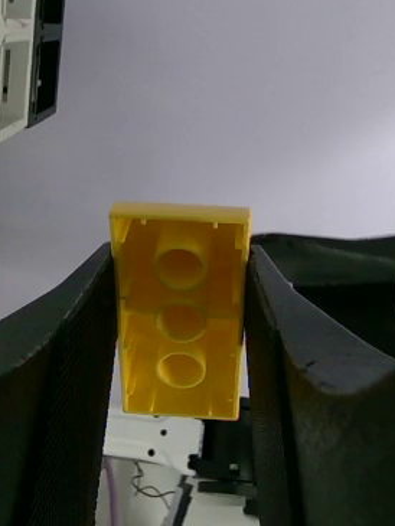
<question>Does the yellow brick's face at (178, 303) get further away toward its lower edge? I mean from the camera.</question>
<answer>Yes</answer>
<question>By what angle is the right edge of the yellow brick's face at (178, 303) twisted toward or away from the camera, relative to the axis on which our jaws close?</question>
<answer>1 degree toward</answer>
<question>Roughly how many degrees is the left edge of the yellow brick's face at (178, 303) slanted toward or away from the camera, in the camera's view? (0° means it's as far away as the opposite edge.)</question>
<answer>5 degrees away</answer>
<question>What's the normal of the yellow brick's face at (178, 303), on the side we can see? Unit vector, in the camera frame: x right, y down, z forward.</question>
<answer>[-0.04, 0.48, -0.87]</answer>
